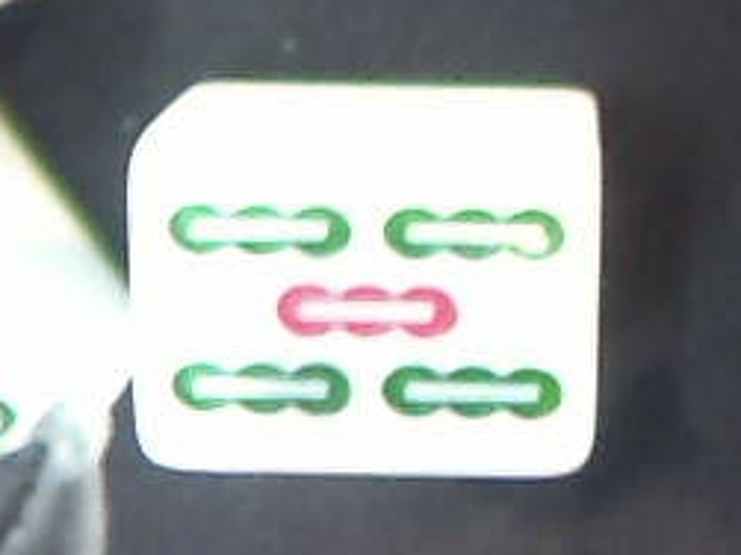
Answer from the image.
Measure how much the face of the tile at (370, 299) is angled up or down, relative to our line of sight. Down by 23°
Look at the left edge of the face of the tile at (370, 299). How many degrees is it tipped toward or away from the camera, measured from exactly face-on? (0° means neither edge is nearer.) Away by 10°
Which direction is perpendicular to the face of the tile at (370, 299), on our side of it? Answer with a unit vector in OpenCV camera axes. (-0.16, 0.37, -0.91)
